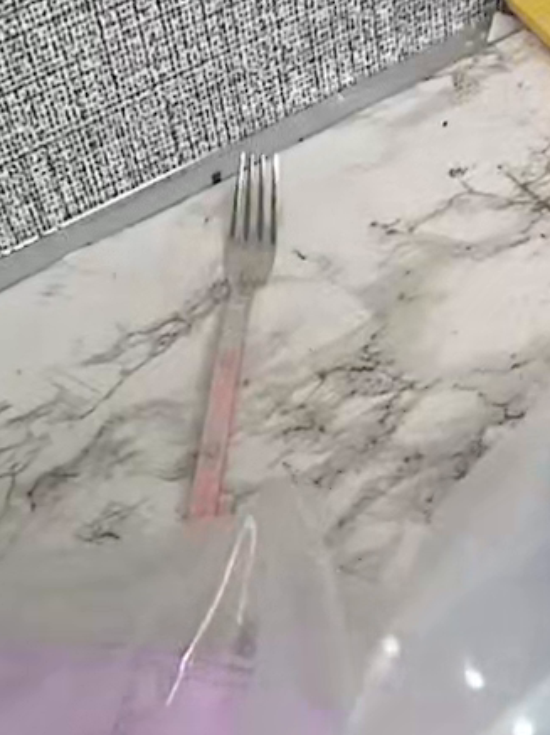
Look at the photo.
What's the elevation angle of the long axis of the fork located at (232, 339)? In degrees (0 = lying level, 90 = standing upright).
0°

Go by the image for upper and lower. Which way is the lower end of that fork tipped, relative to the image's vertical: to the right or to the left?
left

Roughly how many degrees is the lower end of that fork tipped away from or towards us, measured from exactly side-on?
37° towards

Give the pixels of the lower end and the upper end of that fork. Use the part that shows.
(200, 521) and (265, 154)

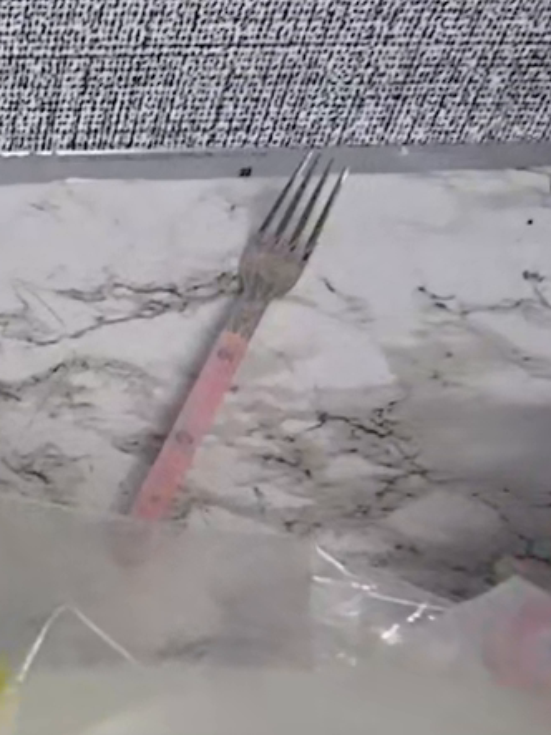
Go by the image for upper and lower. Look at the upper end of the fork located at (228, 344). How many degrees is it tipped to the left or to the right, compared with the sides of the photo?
28° right

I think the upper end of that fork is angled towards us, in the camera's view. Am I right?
no

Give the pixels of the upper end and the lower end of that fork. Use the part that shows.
(328, 154) and (137, 519)

